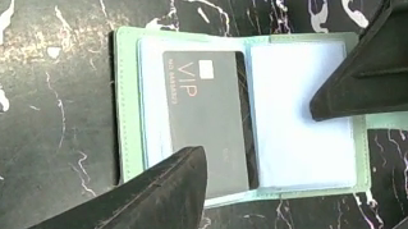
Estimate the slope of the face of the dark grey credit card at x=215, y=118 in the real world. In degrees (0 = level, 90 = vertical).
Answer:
2 deg
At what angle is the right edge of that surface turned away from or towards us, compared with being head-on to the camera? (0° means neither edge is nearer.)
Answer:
away from us by 29 deg
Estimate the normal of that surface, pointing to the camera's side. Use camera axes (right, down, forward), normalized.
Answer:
[0.47, -0.10, -0.88]
